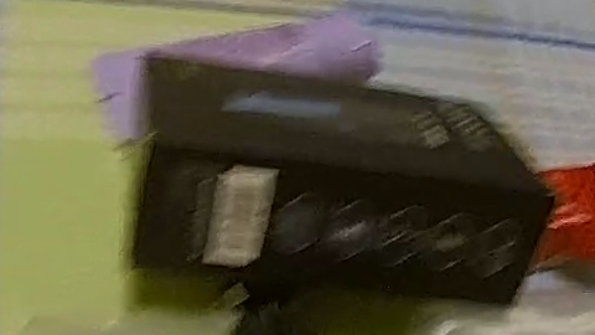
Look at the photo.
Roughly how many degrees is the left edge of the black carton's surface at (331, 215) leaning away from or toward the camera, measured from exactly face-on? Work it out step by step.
Normal (right, down, forward): x=0.17, y=0.38, z=-0.91
Result: 13° toward.
